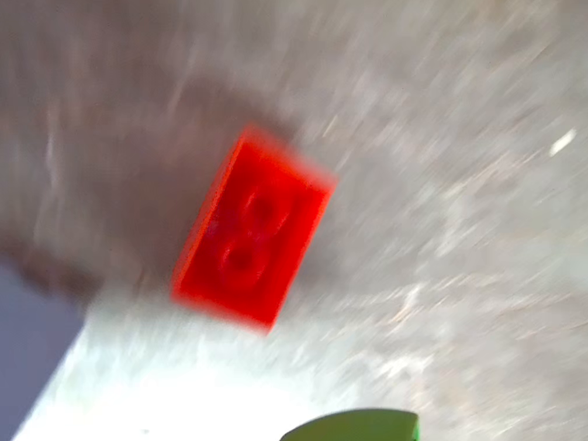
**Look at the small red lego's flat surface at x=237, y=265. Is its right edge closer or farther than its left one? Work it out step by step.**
Normal (right, down, forward): (0.30, 0.08, -0.95)
Result: Farther.

